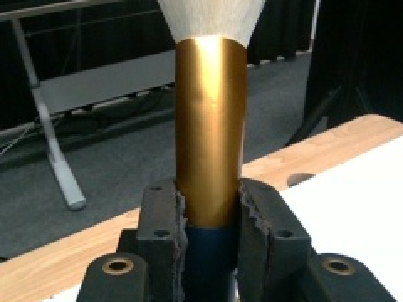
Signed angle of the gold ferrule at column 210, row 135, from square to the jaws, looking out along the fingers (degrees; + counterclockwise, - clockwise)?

1

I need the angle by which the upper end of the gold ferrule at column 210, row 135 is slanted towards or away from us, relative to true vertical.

Away by 26°

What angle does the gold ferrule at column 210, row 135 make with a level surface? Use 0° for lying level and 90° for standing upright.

64°

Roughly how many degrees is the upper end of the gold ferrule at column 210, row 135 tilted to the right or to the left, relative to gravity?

Right by 4°

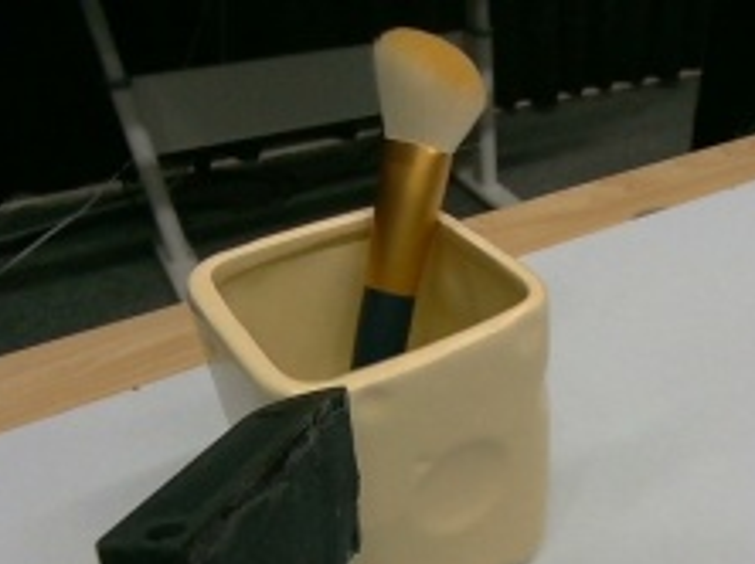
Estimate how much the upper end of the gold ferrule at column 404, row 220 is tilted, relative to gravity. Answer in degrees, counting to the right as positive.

19

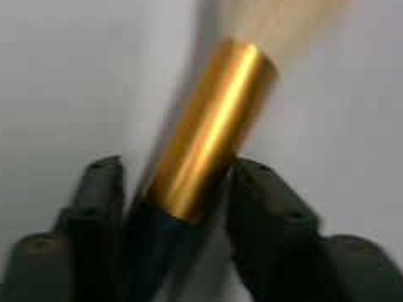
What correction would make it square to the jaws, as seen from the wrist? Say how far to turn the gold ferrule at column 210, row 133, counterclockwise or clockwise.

Turn it CCW by 27°

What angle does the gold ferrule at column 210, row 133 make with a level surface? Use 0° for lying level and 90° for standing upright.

0°

